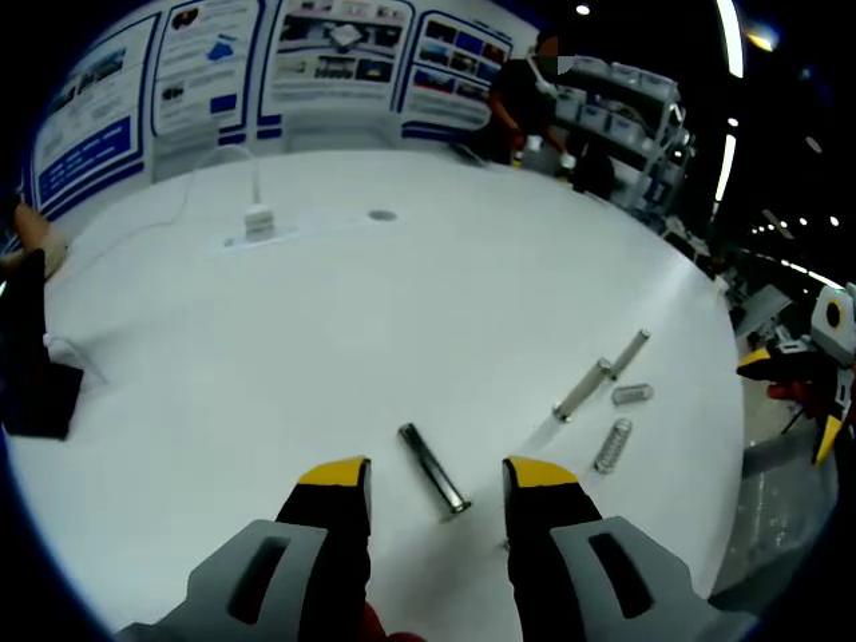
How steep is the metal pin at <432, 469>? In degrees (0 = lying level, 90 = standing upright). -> 1 degree
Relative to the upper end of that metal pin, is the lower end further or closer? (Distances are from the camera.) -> closer
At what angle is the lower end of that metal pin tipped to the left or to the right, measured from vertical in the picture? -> right by 34 degrees
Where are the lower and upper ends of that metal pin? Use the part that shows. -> <462, 511> and <404, 426>
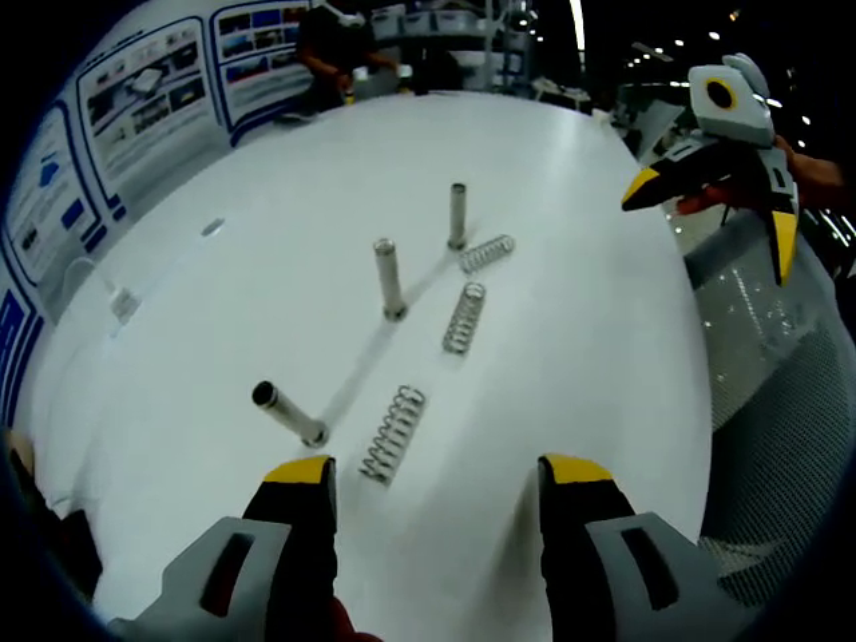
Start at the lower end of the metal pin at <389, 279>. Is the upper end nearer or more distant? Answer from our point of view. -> nearer
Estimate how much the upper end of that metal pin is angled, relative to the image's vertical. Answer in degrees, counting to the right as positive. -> -10
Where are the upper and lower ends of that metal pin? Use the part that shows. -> <383, 238> and <396, 320>
